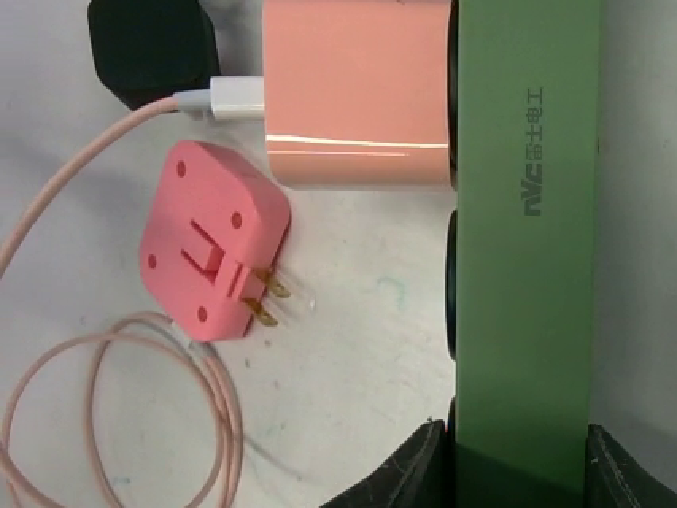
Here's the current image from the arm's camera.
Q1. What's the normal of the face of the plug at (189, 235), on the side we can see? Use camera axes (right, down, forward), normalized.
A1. x=-0.69, y=-0.02, z=-0.73

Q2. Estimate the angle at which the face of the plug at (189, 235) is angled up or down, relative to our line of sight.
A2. Up by 2°

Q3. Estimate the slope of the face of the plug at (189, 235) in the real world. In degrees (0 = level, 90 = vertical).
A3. 2°

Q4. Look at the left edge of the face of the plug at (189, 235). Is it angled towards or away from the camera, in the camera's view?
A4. Away

